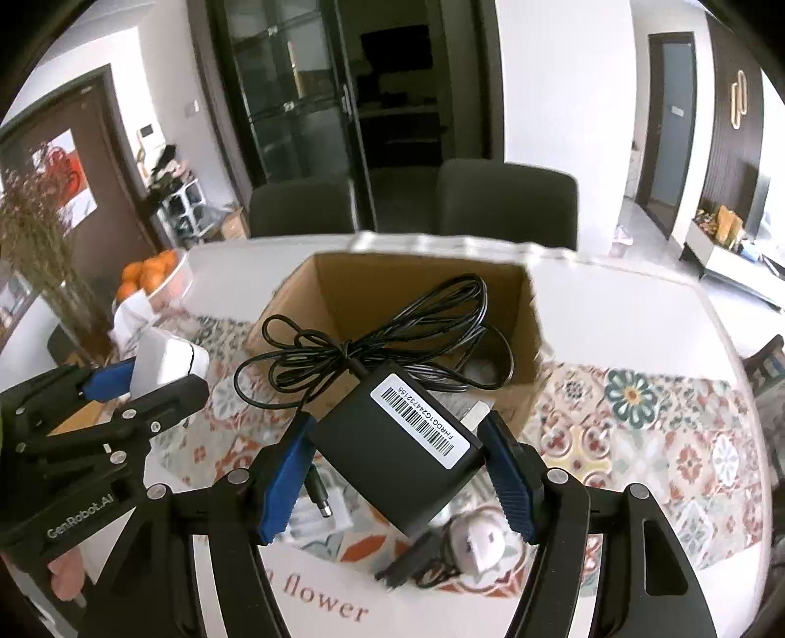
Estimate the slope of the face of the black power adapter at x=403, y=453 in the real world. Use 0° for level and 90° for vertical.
22 degrees.
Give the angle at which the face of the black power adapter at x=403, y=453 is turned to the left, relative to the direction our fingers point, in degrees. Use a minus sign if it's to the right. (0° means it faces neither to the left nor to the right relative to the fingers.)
0
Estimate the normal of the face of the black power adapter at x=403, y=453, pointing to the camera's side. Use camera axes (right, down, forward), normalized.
[-0.01, -0.43, -0.90]
